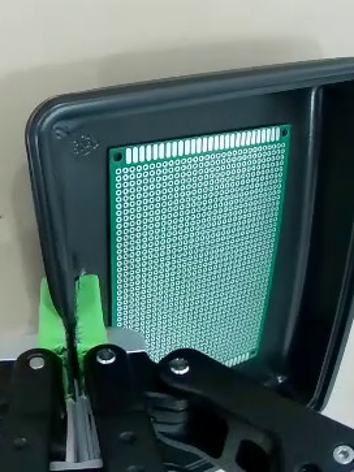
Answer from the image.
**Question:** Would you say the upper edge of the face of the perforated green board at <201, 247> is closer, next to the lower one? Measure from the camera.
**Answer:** Yes

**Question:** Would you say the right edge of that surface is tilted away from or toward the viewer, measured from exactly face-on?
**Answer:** Away from the viewer

